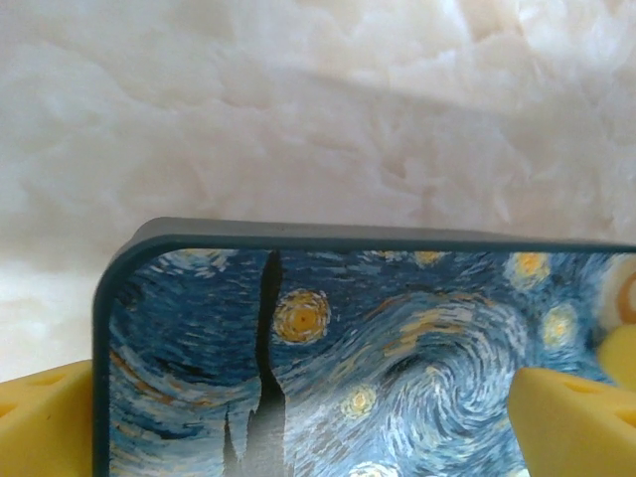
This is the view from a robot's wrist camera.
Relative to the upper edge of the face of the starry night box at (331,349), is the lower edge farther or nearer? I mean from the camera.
Farther
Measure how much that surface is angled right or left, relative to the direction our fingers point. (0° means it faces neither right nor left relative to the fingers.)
Right by 23°
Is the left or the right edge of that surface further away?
The right edge
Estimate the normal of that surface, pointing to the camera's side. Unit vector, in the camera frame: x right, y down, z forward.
x=0.39, y=0.13, z=-0.91
